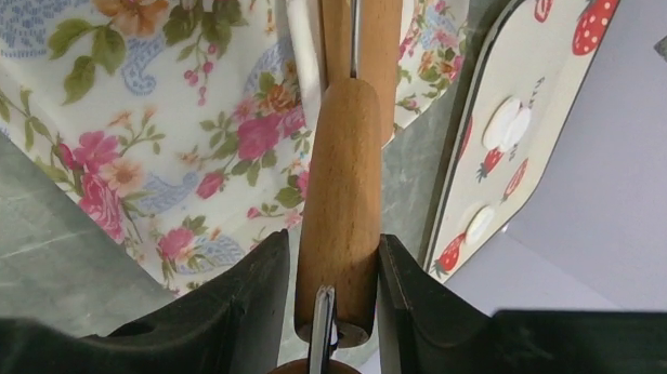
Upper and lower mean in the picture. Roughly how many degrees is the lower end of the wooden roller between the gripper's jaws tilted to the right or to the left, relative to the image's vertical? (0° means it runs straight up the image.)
3° left

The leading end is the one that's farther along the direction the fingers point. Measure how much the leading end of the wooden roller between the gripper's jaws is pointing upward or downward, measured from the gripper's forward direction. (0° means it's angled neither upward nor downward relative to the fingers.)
4° up

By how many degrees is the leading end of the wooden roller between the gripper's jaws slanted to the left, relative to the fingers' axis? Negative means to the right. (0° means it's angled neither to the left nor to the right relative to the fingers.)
-2

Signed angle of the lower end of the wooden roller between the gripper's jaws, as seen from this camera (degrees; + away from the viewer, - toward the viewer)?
-36

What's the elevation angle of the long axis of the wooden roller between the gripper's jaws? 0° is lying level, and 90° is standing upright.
43°

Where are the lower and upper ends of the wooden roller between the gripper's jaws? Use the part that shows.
(x=338, y=346) and (x=350, y=78)

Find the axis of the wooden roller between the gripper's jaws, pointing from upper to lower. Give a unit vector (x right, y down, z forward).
x=-0.05, y=0.81, z=-0.58

